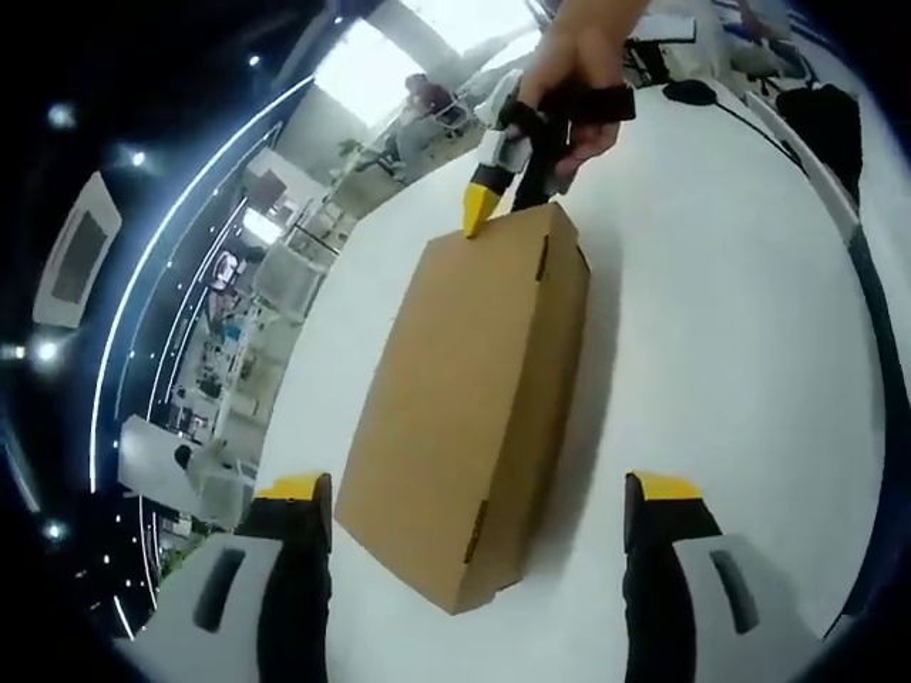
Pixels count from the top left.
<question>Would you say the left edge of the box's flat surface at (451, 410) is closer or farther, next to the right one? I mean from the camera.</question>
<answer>farther</answer>
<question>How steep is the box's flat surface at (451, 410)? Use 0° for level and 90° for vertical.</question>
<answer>1°</answer>
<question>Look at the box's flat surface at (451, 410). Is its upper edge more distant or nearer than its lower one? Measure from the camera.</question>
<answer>more distant</answer>
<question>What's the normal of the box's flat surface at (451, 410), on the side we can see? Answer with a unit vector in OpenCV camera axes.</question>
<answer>[-0.64, -0.41, -0.65]</answer>
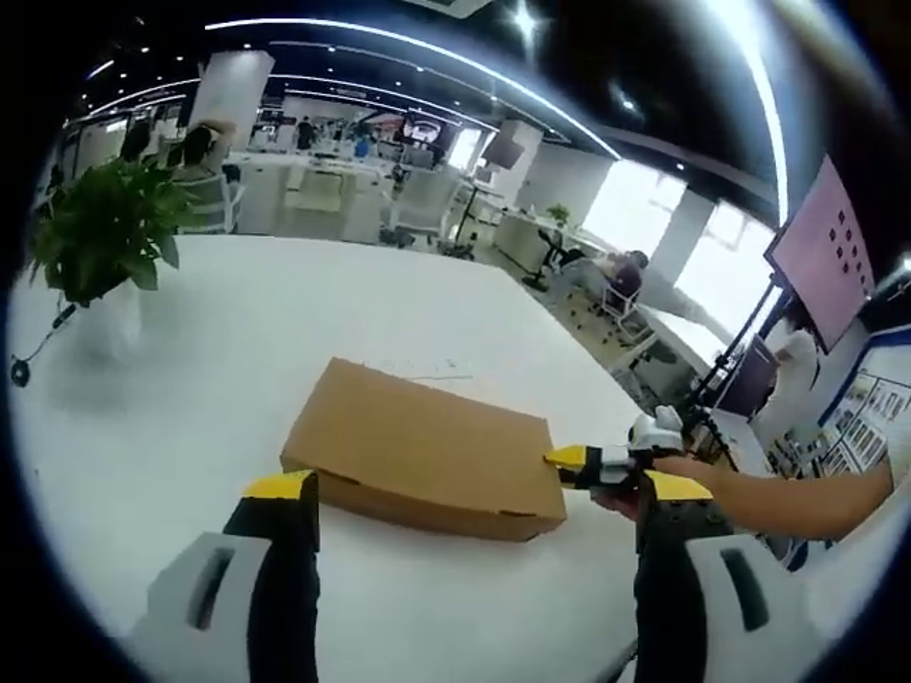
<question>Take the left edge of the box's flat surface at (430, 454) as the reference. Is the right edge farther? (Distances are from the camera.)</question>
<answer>yes</answer>
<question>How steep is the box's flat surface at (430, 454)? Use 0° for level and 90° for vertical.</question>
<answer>1°</answer>
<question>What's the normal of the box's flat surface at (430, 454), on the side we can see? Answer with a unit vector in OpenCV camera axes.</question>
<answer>[0.32, -0.78, -0.54]</answer>
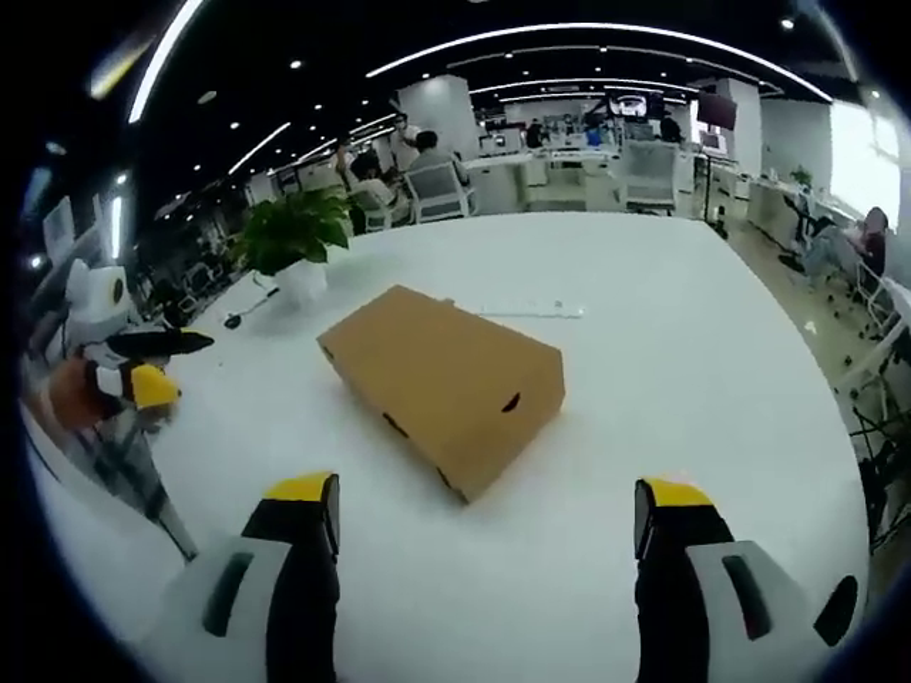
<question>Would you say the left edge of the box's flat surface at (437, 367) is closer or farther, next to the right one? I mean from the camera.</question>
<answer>farther</answer>
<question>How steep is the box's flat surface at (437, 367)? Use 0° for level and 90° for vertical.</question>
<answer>6°</answer>
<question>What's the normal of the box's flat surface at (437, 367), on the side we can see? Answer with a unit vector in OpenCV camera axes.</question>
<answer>[-0.19, -0.72, -0.67]</answer>
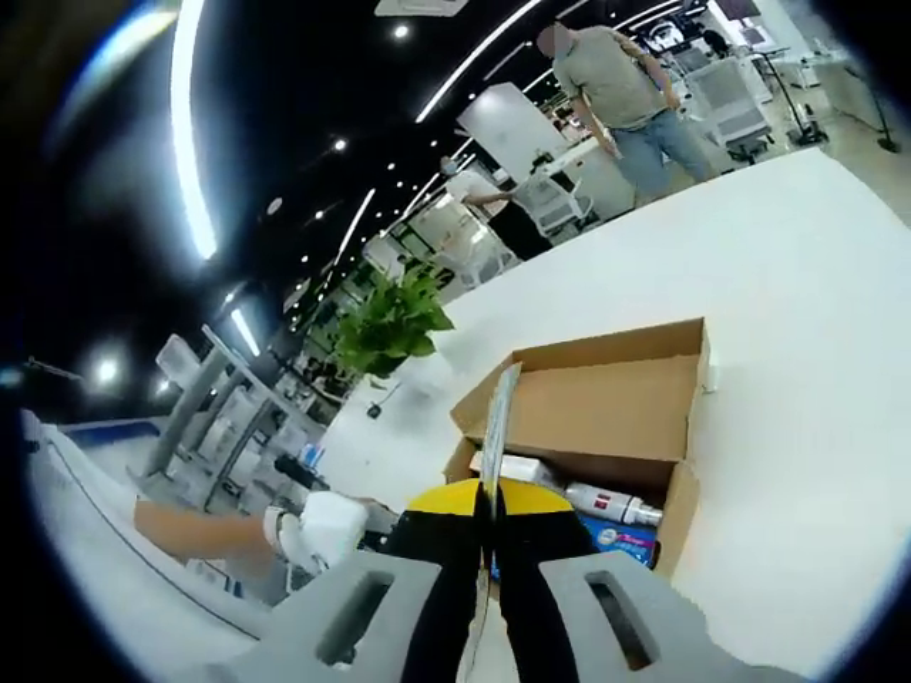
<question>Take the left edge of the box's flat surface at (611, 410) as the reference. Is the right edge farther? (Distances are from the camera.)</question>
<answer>no</answer>
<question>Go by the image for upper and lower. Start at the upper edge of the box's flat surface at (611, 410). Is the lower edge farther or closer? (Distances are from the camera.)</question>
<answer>closer</answer>
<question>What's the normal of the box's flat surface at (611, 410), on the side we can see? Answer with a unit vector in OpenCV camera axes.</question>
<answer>[-0.50, -0.85, -0.18]</answer>
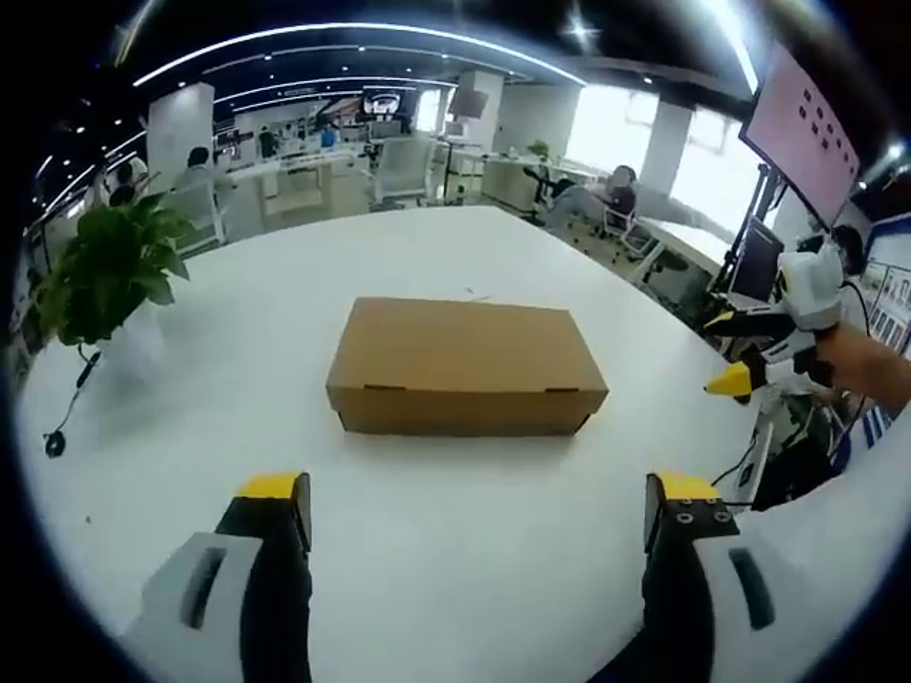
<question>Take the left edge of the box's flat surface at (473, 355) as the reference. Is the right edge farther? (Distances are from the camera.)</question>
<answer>yes</answer>
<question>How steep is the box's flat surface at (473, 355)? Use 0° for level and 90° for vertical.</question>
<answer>1°</answer>
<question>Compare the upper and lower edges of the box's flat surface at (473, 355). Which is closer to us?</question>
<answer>lower</answer>
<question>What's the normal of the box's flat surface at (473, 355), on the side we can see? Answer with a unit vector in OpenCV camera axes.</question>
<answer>[0.09, -0.75, -0.65]</answer>
